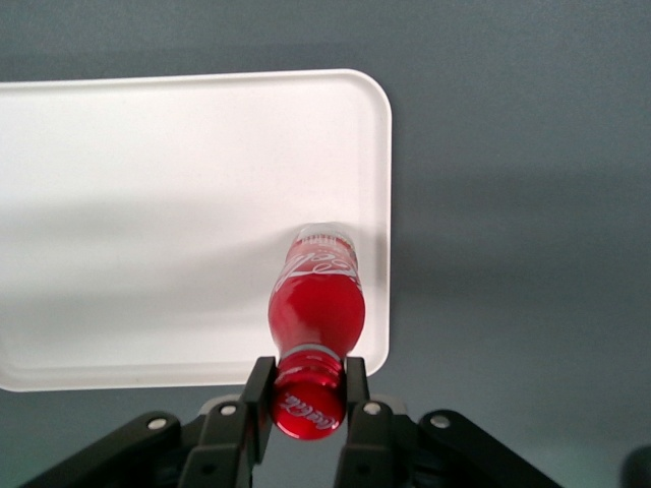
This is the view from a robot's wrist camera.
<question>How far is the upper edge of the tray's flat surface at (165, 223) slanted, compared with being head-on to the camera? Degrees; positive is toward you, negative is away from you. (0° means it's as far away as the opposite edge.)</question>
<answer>18</answer>
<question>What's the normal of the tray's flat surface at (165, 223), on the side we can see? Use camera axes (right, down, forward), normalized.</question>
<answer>(0.02, 0.33, -0.94)</answer>
